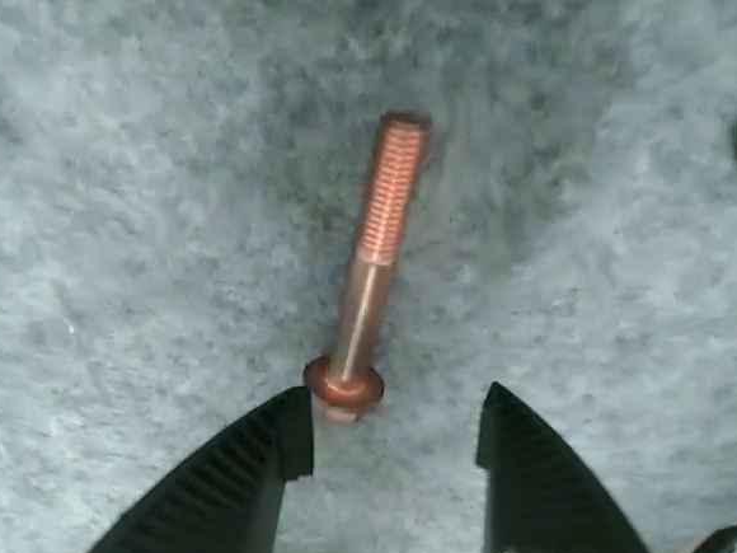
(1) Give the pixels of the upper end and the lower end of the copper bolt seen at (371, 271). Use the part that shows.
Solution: (408, 116) and (336, 420)
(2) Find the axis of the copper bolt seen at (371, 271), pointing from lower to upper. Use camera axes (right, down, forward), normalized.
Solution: x=0.20, y=-0.85, z=-0.48
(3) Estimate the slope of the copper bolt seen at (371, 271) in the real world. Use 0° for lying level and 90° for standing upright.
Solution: 4°
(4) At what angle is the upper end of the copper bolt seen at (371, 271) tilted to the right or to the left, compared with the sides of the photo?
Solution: right by 13°
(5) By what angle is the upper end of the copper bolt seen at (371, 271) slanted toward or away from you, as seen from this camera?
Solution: toward by 30°
